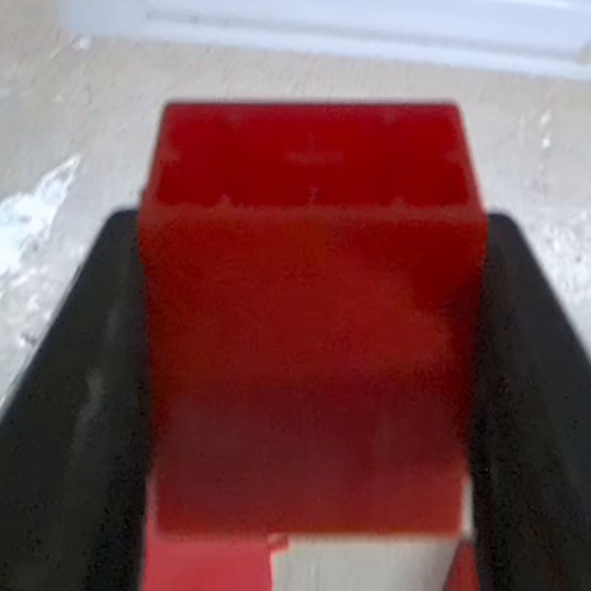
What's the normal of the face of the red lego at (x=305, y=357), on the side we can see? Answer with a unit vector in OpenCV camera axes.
(-0.02, 0.64, -0.77)
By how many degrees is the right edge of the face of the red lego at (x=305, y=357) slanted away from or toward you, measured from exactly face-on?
1 deg toward
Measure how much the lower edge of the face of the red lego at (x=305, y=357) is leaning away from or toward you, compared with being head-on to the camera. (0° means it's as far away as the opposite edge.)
42 deg away
